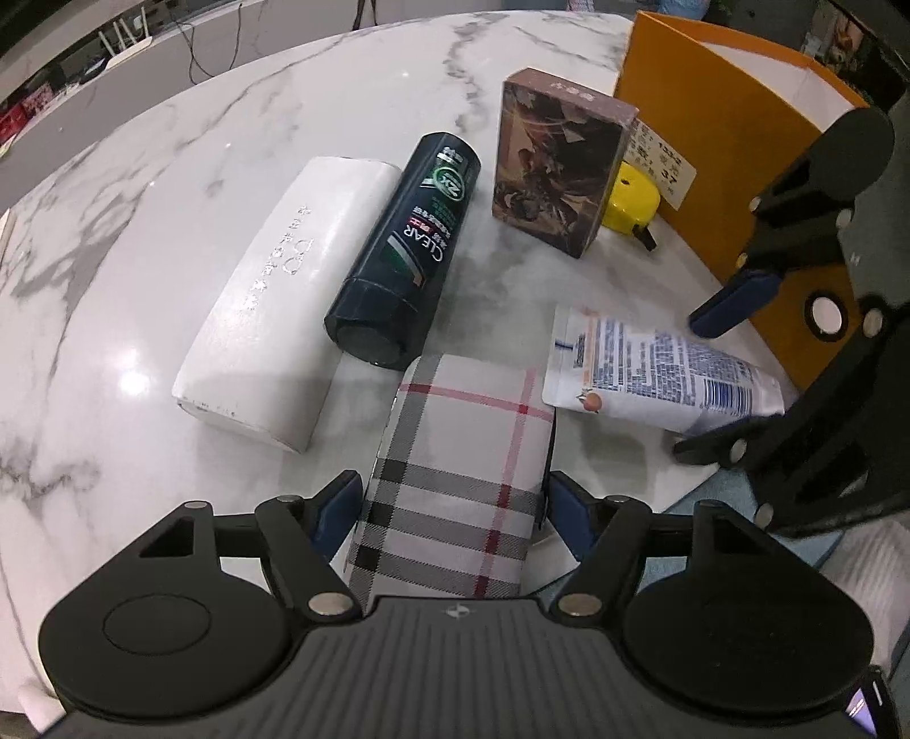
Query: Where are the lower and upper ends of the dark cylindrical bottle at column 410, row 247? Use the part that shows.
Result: column 369, row 362 and column 456, row 135
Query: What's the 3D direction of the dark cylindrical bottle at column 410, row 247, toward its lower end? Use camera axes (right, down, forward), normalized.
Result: [-0.21, 0.88, -0.44]
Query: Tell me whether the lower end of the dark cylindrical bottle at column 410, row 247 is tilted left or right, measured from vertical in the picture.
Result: Left.
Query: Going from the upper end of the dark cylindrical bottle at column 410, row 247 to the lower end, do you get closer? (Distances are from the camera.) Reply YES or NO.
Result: YES
